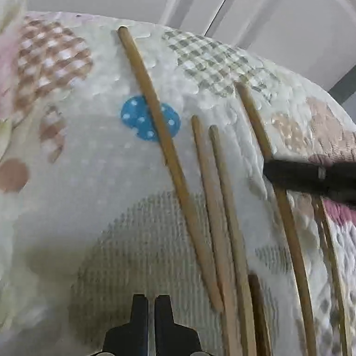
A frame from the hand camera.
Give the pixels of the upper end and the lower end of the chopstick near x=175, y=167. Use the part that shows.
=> x=122, y=26 and x=219, y=313
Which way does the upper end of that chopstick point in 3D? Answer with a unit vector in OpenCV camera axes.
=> [-0.28, -0.87, 0.40]
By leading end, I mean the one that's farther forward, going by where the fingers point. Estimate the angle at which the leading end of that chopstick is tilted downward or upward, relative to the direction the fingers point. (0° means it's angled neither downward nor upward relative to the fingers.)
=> 60° upward
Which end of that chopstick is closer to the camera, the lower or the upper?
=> the lower end
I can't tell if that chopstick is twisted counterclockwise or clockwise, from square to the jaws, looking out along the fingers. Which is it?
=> counterclockwise
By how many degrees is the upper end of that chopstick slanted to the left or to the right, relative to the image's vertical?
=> 19° to the left
